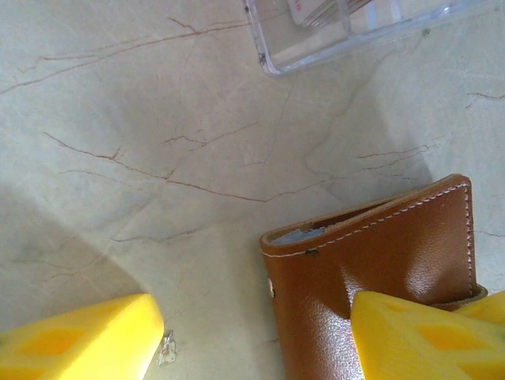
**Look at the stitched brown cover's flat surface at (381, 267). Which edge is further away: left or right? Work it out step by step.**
Normal (right, down, forward): (0.30, 0.16, -0.94)
Result: The right edge.

